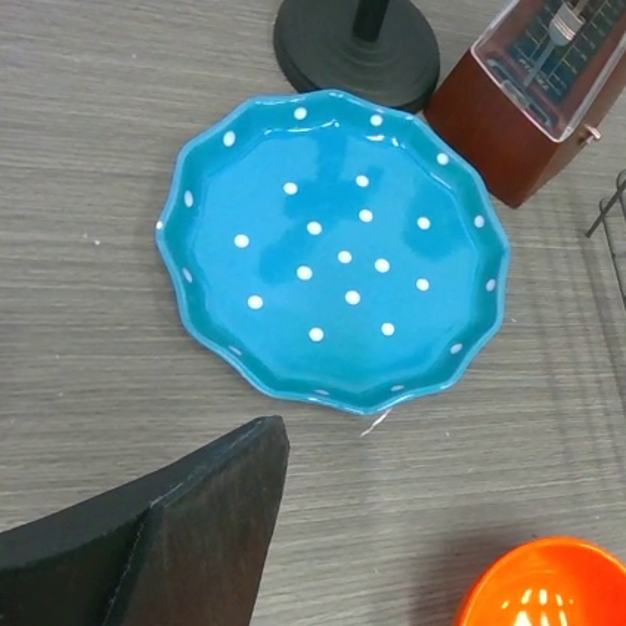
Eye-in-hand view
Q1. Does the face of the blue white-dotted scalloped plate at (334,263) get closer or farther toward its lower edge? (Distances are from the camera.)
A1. closer

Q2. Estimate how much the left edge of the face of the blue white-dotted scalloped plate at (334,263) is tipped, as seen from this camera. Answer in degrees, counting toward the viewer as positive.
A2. 10

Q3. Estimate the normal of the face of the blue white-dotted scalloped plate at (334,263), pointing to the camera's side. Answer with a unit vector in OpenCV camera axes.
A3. x=0.12, y=-0.33, z=-0.94

